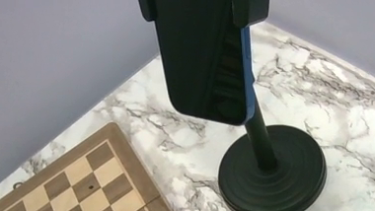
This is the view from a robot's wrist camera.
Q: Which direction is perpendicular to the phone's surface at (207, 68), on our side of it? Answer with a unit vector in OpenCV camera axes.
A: [-0.68, 0.37, -0.63]
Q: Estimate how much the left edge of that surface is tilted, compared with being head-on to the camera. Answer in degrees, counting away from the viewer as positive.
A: 43
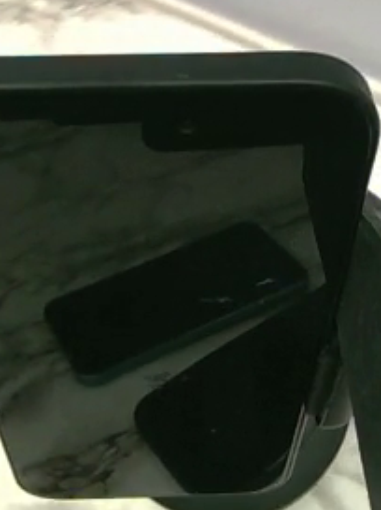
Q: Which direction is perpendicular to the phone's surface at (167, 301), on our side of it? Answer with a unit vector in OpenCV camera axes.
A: [0.04, 0.80, -0.60]
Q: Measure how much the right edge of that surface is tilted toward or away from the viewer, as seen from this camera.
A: 2° away from the viewer
